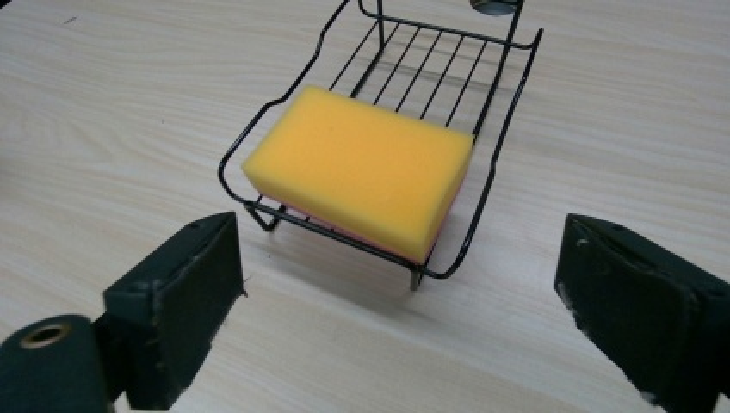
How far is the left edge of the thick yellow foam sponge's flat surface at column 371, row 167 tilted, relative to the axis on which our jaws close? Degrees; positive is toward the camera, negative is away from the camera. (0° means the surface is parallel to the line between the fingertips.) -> -6
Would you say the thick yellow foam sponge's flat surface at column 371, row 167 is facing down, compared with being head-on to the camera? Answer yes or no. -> no
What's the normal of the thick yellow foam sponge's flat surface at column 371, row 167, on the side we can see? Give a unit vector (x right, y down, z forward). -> x=-0.09, y=-0.46, z=-0.88
